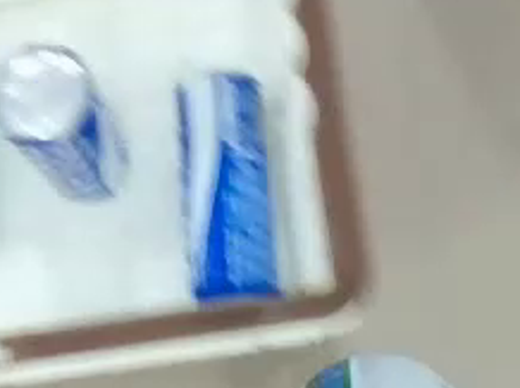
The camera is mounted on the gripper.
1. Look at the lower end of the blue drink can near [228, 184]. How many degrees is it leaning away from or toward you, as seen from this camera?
toward by 10°
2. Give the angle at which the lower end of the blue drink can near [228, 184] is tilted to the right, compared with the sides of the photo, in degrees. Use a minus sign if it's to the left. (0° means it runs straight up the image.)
5
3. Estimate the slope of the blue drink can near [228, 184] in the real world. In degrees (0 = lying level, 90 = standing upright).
3°
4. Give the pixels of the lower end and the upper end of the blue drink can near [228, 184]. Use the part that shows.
[239, 297] and [218, 71]
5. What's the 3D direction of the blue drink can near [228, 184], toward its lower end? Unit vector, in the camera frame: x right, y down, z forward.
(0.10, 0.98, -0.15)
